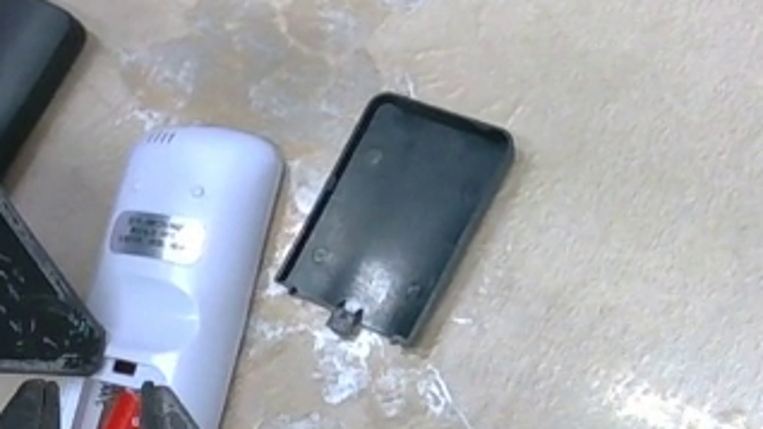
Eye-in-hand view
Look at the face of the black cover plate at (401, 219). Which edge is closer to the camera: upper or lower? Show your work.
Normal (right, down, forward): [-0.25, -0.30, -0.92]
Result: the lower edge
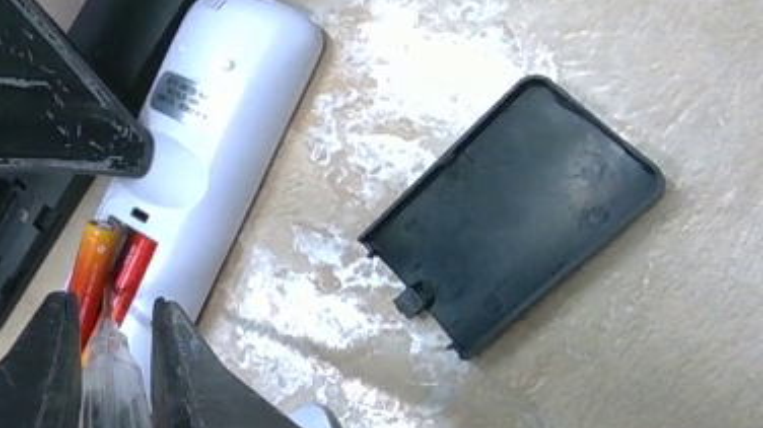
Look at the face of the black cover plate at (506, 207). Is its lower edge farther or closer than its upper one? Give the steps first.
Normal (right, down, forward): [-0.42, -0.14, -0.90]
Result: closer
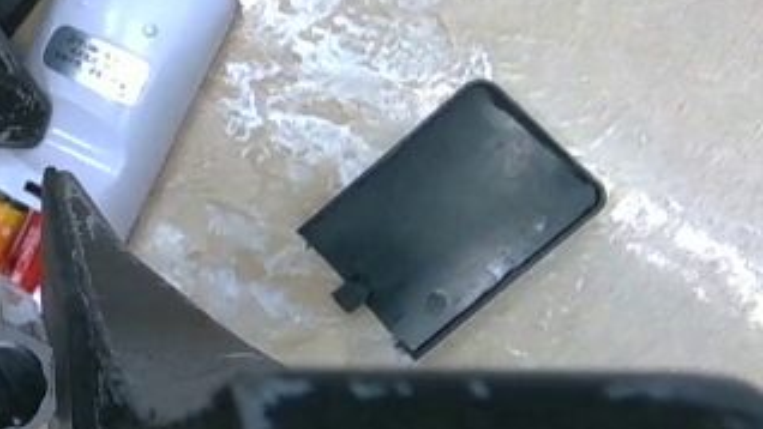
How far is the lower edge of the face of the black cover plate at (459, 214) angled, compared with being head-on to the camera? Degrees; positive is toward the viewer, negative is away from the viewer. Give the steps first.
Normal (right, down, forward): [-0.03, 0.02, -1.00]
Result: -1
